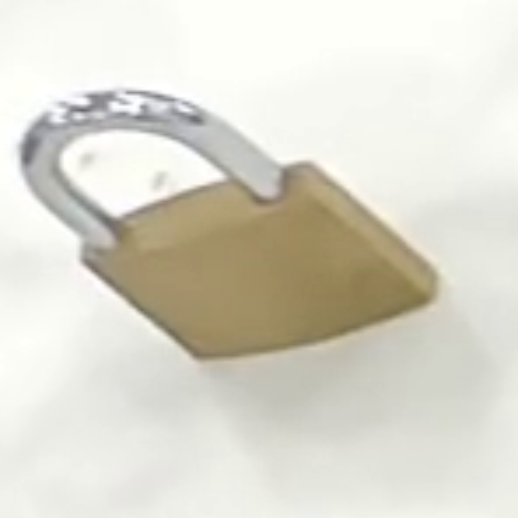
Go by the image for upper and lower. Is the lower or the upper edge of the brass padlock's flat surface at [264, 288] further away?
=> Lower
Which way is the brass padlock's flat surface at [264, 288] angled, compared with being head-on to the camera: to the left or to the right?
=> Left
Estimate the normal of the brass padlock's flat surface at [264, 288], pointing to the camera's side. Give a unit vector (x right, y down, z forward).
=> (-0.15, 0.69, -0.71)
